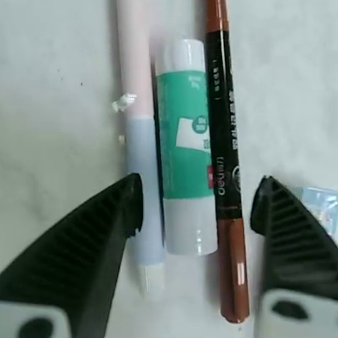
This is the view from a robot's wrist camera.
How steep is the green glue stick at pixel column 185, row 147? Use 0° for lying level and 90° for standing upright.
3 deg
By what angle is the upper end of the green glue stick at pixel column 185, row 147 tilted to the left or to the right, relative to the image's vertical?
left by 5 deg
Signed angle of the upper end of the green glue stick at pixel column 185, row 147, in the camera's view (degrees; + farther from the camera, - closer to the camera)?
-1
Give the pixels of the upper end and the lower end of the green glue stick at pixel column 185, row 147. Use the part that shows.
column 177, row 39 and column 194, row 255
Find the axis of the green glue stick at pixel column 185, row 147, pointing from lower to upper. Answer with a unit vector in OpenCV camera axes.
(-0.08, -0.99, -0.06)
